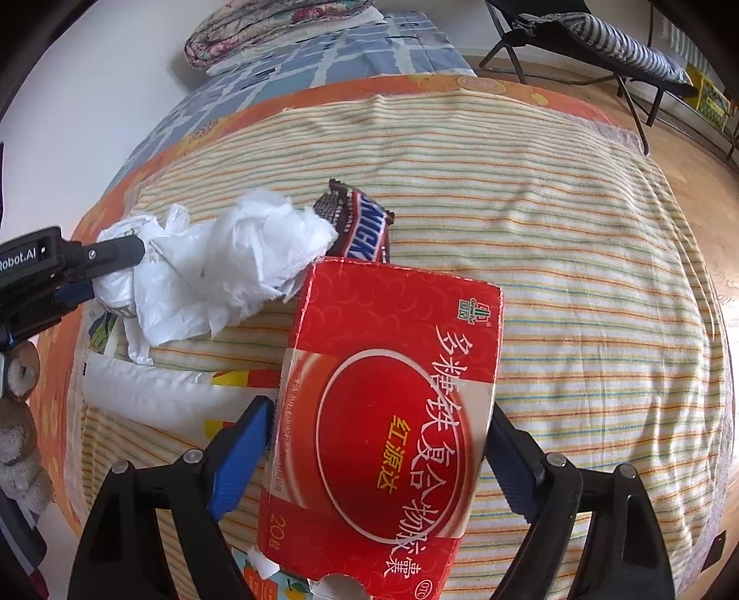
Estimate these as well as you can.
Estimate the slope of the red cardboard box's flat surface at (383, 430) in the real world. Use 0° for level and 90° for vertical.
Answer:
7 degrees
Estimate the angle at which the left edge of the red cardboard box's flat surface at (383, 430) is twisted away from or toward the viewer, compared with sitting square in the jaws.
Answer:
away by 7 degrees
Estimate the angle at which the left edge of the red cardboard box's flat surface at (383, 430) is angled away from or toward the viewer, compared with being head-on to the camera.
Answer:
away by 5 degrees
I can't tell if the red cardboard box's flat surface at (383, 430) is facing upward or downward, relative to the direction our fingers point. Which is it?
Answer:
up
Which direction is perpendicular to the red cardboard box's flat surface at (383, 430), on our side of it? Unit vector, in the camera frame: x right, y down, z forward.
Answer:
[-0.13, -0.29, -0.95]
